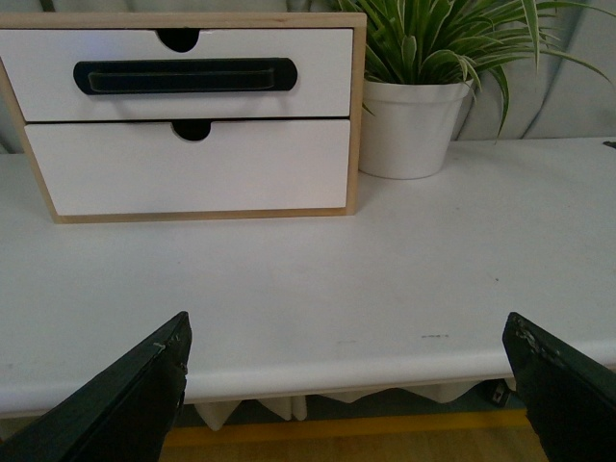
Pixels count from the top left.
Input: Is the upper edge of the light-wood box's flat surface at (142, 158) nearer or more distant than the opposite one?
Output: Nearer.
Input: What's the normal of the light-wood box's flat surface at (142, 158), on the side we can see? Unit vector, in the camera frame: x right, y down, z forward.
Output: [0.07, 0.52, -0.85]
